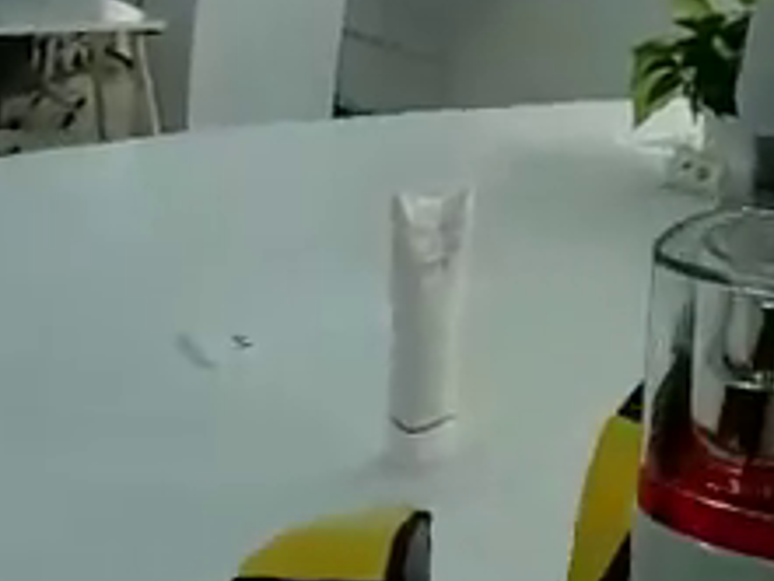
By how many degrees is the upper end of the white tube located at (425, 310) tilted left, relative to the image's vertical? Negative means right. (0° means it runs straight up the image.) -4
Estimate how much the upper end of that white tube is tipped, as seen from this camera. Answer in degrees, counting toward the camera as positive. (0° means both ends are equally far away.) 27
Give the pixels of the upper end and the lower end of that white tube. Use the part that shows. (435, 186) and (419, 433)
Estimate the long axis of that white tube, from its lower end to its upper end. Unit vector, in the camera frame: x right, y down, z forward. x=0.06, y=-0.90, z=-0.43
